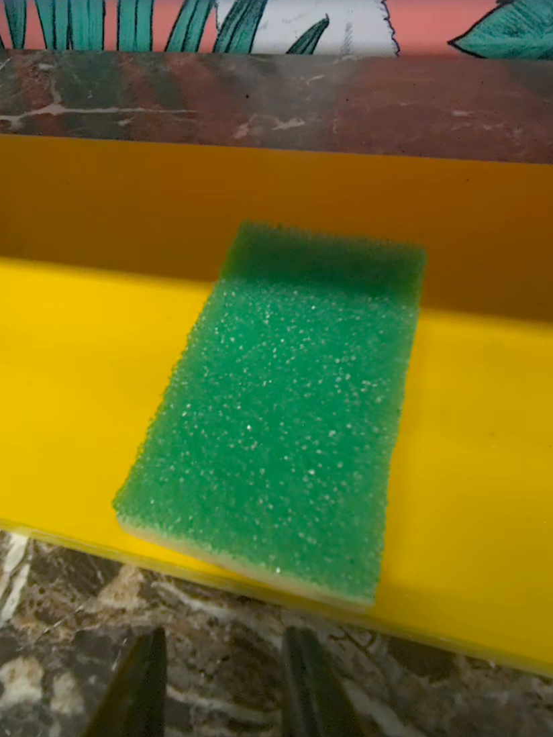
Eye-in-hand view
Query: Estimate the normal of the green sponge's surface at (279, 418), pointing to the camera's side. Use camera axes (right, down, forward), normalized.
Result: [-0.01, -0.59, -0.80]
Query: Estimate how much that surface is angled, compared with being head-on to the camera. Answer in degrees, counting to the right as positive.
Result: 0
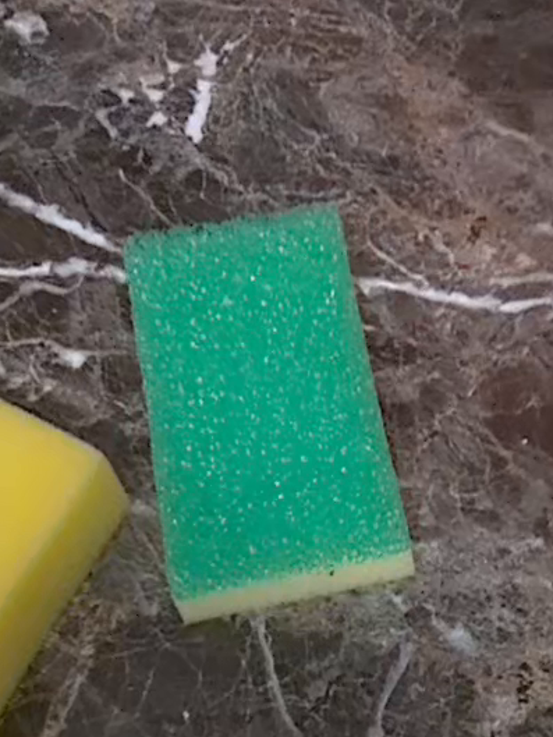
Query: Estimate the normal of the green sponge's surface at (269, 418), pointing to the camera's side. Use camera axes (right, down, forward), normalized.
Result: [-0.09, -0.55, -0.83]
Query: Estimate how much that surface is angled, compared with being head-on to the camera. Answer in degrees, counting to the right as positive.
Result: -7
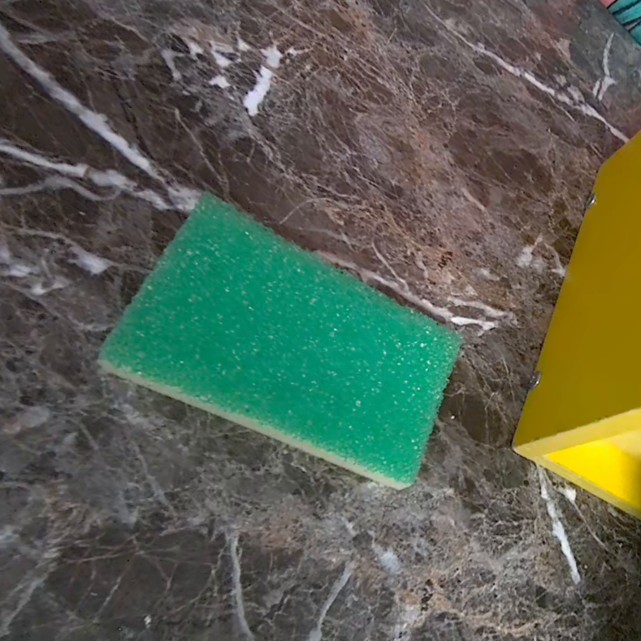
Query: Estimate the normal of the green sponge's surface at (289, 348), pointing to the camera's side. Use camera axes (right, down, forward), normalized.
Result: [0.22, -0.30, -0.93]
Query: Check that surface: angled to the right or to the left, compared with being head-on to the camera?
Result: Right
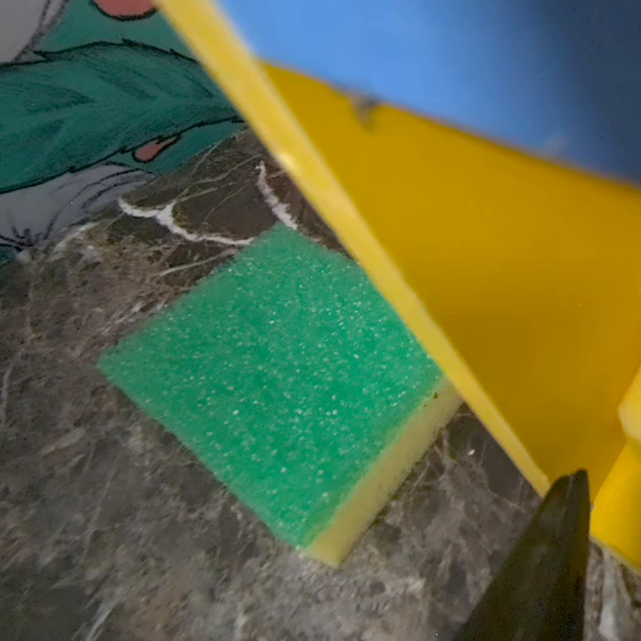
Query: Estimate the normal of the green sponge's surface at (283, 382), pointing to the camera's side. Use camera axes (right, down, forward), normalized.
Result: [-0.52, -0.59, -0.62]
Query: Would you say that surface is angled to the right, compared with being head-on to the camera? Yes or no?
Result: No
